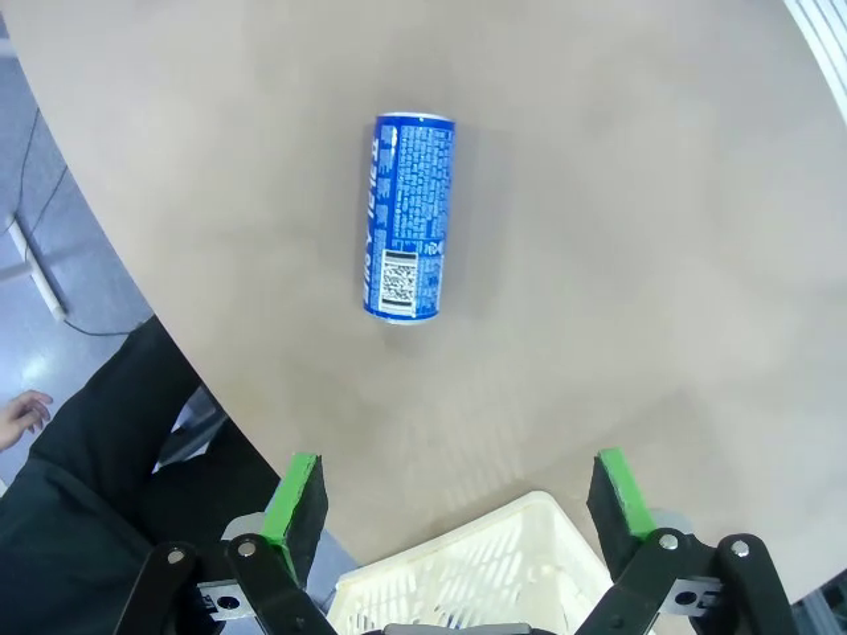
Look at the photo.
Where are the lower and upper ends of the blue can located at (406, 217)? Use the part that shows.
(400, 322) and (412, 112)
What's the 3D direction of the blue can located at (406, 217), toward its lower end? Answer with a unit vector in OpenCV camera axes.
x=-0.06, y=0.95, z=0.31
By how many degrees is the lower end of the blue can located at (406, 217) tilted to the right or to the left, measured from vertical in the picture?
to the left by 3 deg
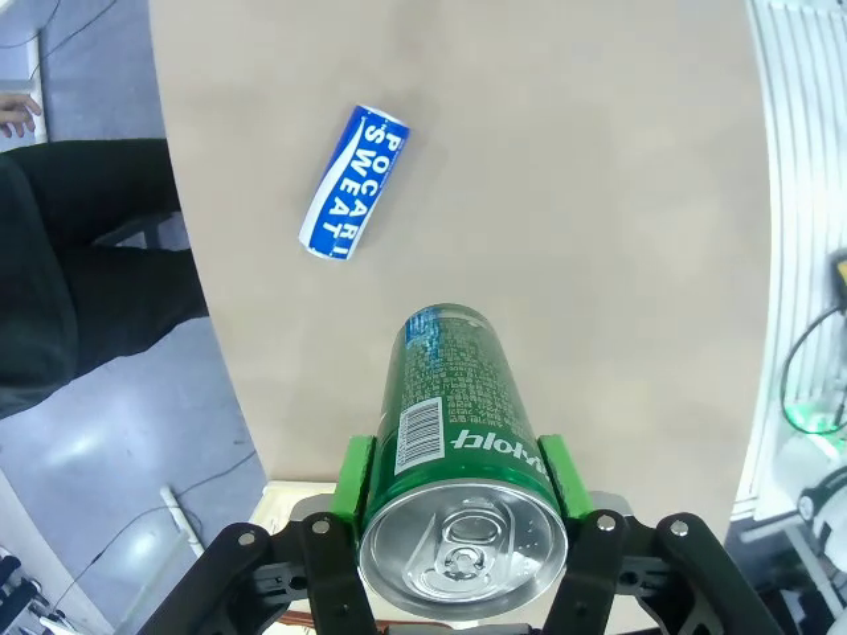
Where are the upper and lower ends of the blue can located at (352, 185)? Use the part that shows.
(385, 113) and (320, 257)
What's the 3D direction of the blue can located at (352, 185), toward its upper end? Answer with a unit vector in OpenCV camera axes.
x=0.44, y=-0.83, z=-0.36
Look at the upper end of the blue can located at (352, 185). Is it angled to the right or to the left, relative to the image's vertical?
to the right
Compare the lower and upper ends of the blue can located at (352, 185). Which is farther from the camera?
the lower end
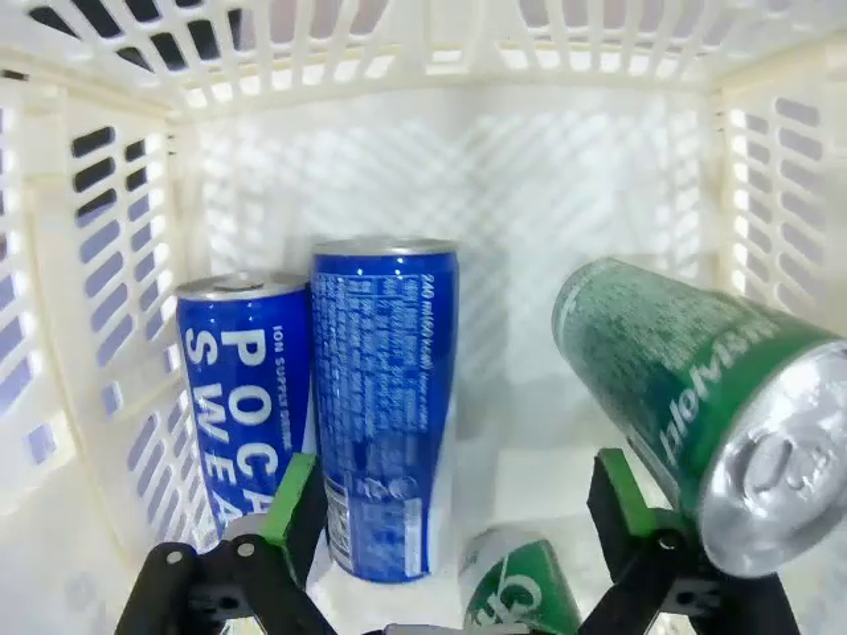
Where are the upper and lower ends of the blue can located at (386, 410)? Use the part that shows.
(388, 237) and (387, 582)
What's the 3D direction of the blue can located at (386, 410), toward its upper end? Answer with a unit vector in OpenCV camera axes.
x=0.03, y=-0.98, z=-0.21
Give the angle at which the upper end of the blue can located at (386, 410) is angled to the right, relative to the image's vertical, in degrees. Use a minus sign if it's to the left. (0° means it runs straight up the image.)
0
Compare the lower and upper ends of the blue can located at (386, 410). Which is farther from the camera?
the lower end
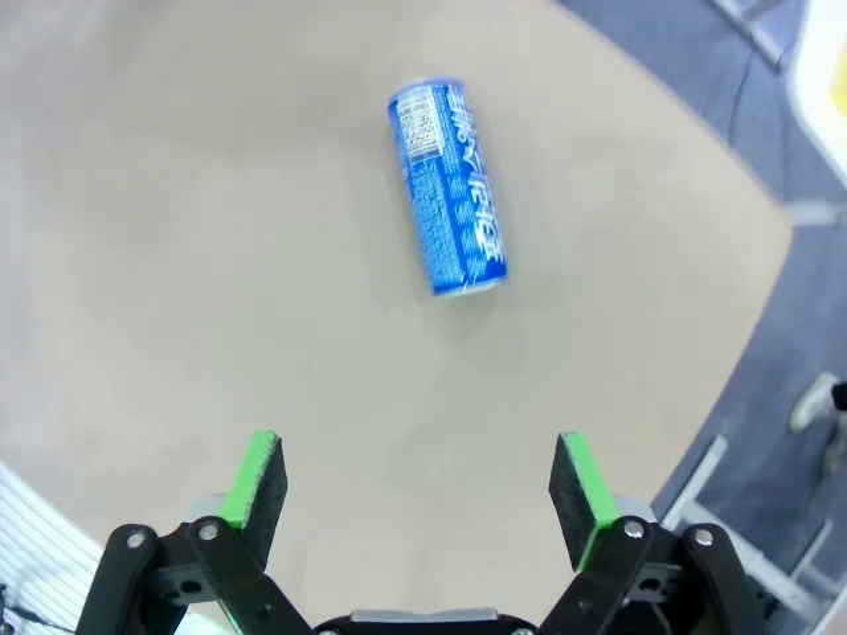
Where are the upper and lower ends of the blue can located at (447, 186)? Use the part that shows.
(419, 81) and (474, 291)
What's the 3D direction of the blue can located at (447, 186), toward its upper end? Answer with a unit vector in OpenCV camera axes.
x=-0.25, y=-0.96, z=-0.10
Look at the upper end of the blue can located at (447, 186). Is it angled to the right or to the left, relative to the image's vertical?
to the left
